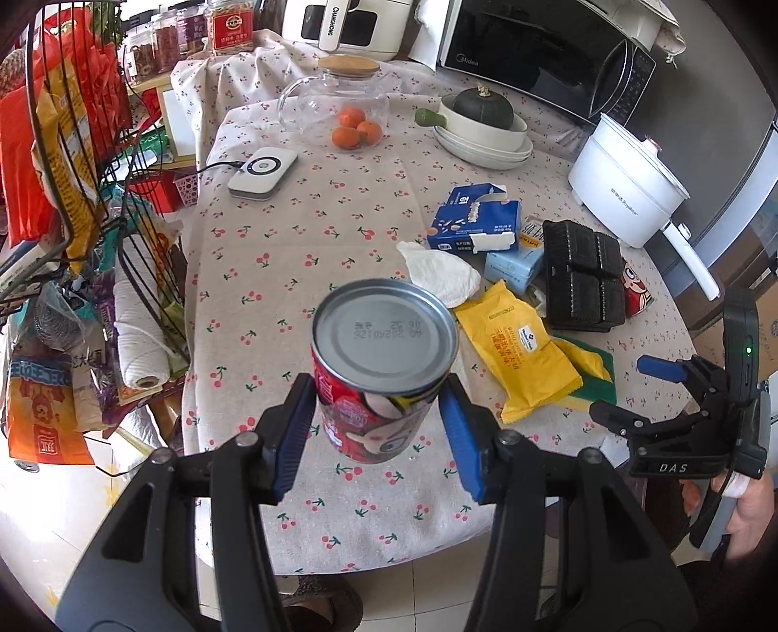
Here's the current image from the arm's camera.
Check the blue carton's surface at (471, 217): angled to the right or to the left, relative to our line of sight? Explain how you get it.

Normal (right, down, forward): [-0.39, -0.62, -0.68]
Result: left

